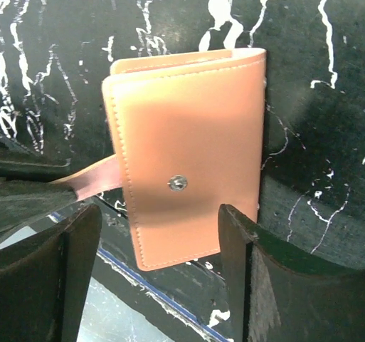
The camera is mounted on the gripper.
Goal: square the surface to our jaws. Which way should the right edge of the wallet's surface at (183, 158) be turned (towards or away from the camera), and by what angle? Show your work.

Normal (right, down, forward): x=0.31, y=0.42, z=-0.85
Line between the fingertips: x=1.00, y=-0.01, z=0.04
Result: Turn it towards the camera by 16 degrees

